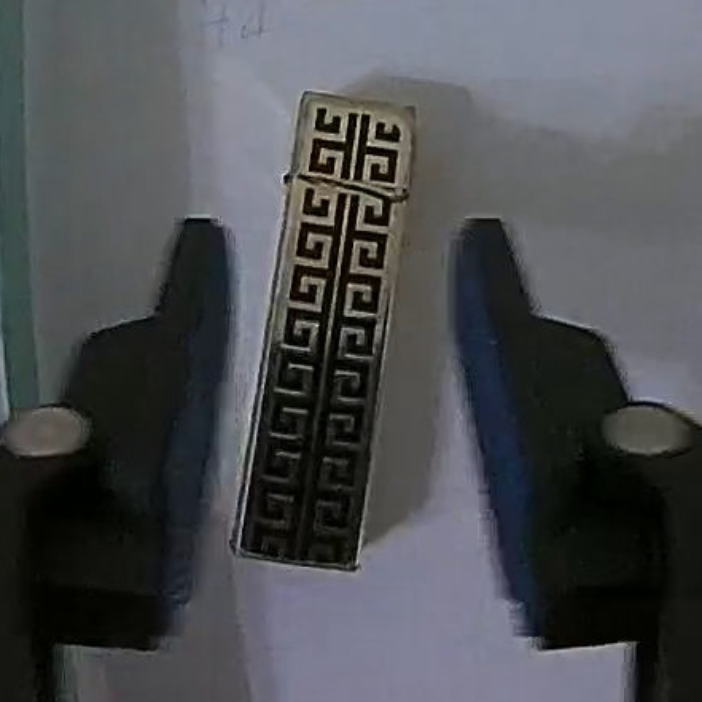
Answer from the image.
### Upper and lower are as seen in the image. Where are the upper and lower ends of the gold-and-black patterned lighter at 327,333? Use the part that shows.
357,97 and 295,567

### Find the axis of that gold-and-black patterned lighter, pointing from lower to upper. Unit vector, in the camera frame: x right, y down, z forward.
(0.12, -0.99, 0.04)

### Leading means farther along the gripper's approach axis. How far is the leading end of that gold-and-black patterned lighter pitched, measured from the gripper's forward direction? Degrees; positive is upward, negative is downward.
52

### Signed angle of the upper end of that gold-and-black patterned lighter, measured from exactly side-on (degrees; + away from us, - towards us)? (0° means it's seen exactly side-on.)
4

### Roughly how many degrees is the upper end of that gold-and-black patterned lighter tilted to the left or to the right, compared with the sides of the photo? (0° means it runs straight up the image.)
8° right.

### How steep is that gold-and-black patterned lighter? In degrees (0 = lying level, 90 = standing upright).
1°.

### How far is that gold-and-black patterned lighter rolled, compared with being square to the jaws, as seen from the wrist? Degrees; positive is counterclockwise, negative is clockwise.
-9

